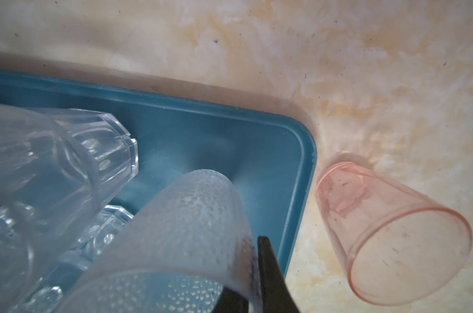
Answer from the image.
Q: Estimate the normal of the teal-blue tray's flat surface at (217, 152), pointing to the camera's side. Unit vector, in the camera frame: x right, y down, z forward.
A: [-0.02, 0.36, -0.93]
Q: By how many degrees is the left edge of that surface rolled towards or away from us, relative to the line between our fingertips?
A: Towards by 4°.
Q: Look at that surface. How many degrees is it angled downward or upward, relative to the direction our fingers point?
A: Up by 6°.
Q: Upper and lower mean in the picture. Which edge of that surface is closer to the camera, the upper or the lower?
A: Upper.
